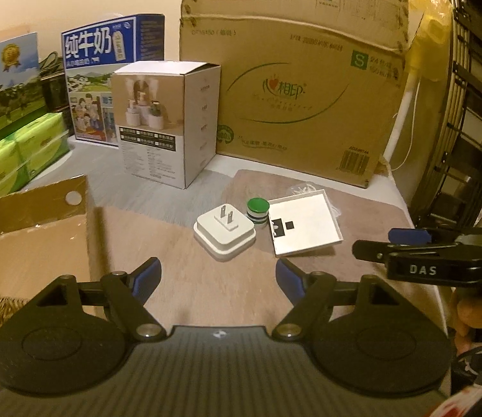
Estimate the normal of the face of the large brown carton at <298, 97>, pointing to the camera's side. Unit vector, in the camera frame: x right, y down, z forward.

(-0.23, 0.62, -0.75)

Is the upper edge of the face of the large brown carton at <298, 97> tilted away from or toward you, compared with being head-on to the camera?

Toward.

